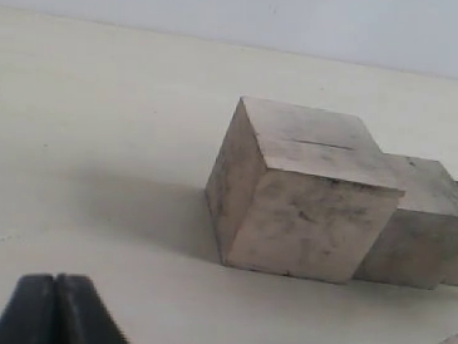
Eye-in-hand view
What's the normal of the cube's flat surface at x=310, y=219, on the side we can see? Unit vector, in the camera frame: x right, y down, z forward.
[0.13, 0.61, -0.78]
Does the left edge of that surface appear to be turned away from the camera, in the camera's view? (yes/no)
no
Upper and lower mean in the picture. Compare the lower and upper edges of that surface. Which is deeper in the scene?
the lower edge
